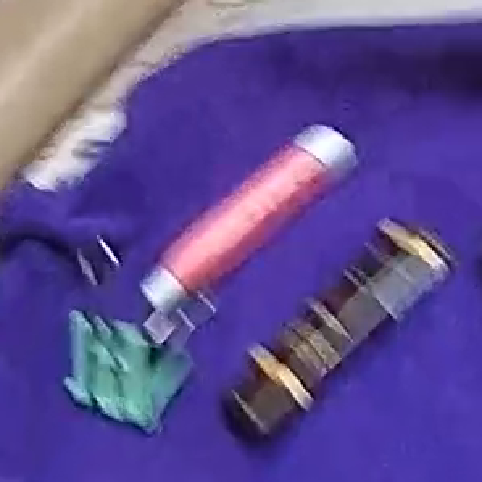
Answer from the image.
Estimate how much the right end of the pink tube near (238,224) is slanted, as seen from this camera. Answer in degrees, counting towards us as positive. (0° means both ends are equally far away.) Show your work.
Ends: right (345,136); left (135,316)
Axis, left to right (right, down, forward): x=0.75, y=-0.63, z=0.20
Result: -12

